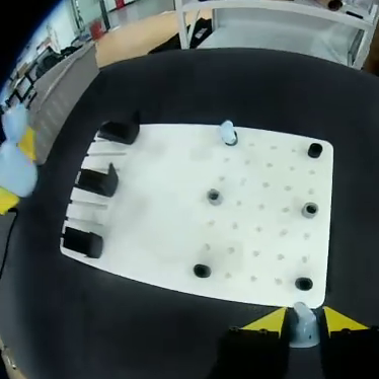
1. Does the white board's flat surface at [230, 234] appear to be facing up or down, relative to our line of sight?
Up
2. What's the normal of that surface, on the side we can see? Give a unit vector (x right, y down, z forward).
[-0.29, -0.39, -0.87]
